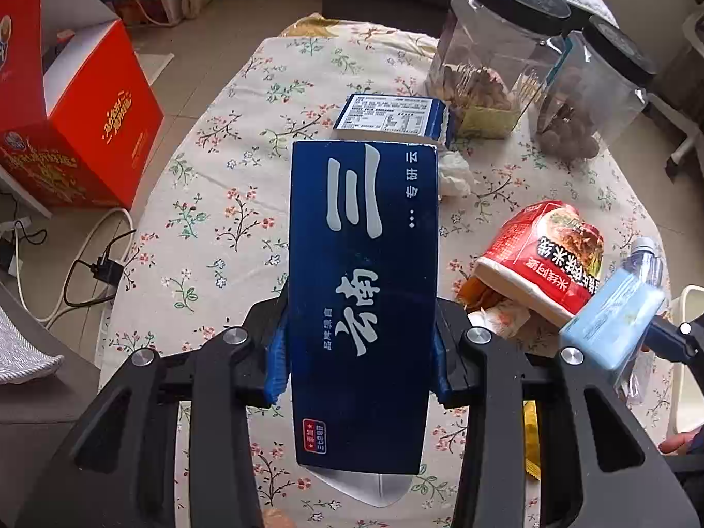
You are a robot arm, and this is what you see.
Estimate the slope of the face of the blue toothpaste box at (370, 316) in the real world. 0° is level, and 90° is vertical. 27 degrees
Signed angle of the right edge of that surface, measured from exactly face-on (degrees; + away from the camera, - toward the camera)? -3
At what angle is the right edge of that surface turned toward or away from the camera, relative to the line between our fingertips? toward the camera by 6 degrees
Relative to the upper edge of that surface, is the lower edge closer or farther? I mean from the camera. farther
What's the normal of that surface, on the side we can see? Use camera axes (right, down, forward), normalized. (-0.10, 0.16, -0.98)
